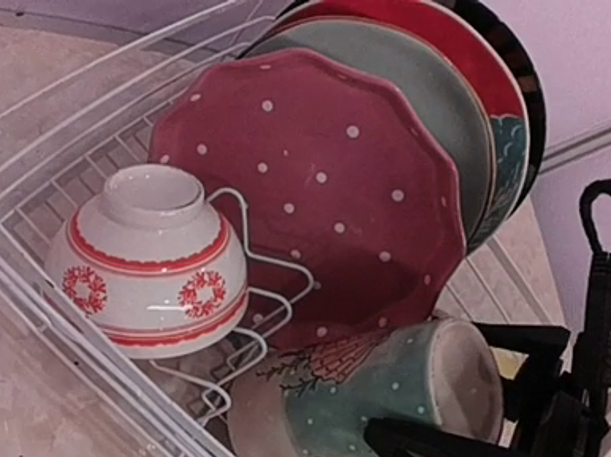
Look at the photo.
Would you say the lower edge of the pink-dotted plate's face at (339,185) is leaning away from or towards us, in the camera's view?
away
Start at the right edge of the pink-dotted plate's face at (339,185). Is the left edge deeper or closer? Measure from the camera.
deeper
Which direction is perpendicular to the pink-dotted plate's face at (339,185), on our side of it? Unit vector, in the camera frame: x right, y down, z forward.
[-0.30, 0.43, -0.85]
